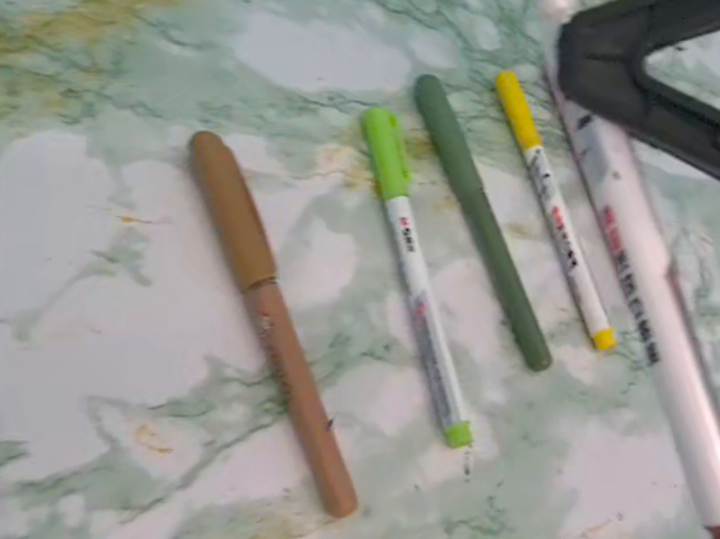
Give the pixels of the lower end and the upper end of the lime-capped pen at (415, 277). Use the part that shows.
(457, 448) and (374, 108)
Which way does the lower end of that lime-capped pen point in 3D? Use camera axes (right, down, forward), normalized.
[0.22, 0.92, -0.32]
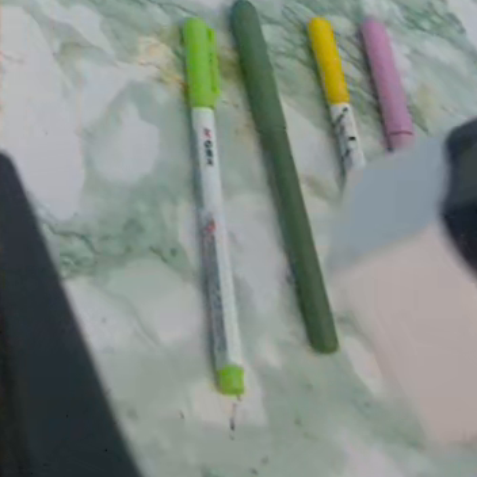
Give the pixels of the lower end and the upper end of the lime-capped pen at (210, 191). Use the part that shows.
(229, 394) and (194, 18)
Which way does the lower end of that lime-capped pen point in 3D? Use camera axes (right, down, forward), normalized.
[0.03, 0.96, -0.29]
